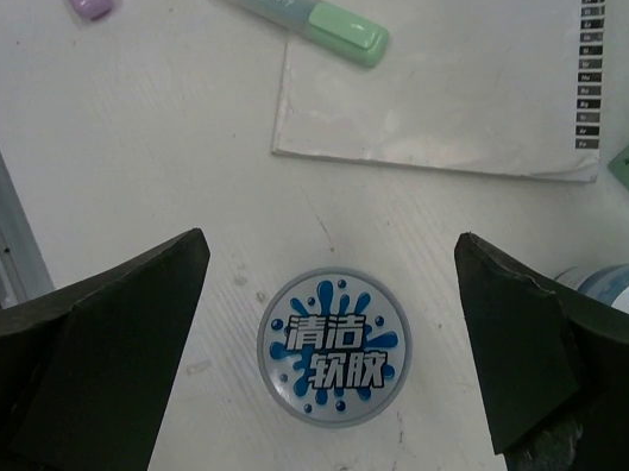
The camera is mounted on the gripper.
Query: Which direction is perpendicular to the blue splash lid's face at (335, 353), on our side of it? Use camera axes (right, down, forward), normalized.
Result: (-0.12, -0.09, -0.99)
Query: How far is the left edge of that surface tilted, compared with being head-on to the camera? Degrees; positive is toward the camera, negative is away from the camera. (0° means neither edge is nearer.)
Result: -5
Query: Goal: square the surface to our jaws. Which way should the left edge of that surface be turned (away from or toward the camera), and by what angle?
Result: turn it 3° toward the camera
